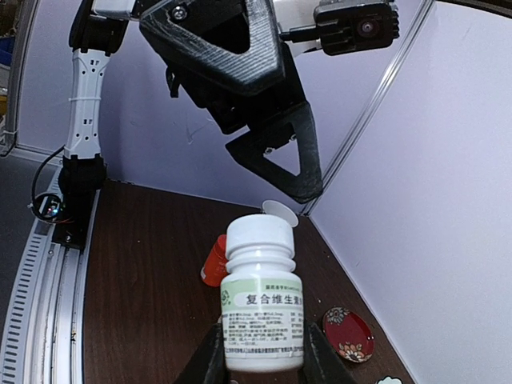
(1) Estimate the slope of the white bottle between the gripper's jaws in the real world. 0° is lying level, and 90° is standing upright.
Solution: 23°
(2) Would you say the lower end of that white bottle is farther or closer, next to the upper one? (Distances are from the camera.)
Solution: closer
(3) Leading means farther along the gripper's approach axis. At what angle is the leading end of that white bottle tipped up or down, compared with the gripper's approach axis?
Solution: 32° up
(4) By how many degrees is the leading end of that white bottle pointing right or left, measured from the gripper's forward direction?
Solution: 0°
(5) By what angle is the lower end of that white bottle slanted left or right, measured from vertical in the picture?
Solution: 1° right
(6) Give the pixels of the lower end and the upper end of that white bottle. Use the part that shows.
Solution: 263,372 and 260,214
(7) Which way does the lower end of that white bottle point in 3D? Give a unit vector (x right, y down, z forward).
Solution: x=0.00, y=0.83, z=-0.56
